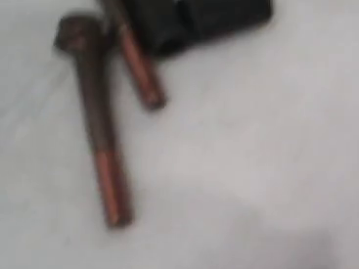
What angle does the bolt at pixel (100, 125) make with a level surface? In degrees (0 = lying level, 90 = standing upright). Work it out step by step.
Ends: upper (79, 13); lower (120, 227)
Axis, lower to upper (right, down, forward): [-0.16, -0.97, 0.20]
Up: [0.00, -0.25, -0.97]
Result: 3 deg
